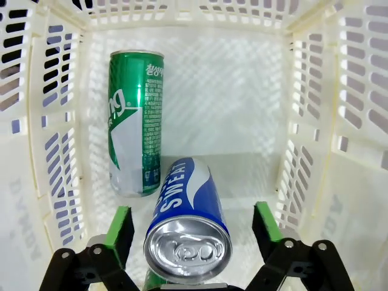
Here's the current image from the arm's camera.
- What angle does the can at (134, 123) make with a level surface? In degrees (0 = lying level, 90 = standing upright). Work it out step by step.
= Ends: upper (137, 50); lower (136, 195)
Axis, lower to upper (right, down, forward): (0.06, -0.96, -0.27)
Up: (0.00, 0.21, -0.98)
Result: 4 degrees.
